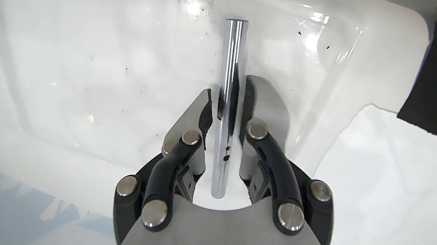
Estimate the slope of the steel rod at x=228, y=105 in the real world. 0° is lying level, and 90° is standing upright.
9 deg
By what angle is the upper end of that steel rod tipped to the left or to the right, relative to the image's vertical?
6 deg right
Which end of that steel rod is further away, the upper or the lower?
Lower
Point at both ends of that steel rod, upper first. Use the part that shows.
x=236, y=18 and x=217, y=198
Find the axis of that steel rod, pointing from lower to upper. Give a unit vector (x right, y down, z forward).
[0.08, -0.89, -0.45]
